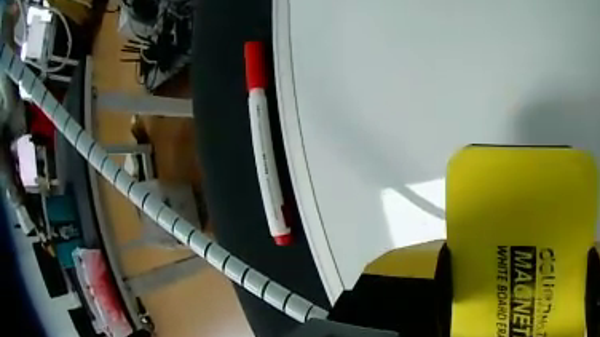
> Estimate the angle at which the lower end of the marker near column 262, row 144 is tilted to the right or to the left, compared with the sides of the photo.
Right by 8 degrees
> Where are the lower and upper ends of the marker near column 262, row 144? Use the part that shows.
column 283, row 245 and column 256, row 41
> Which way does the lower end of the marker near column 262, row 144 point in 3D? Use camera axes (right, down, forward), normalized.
x=0.17, y=0.99, z=-0.01
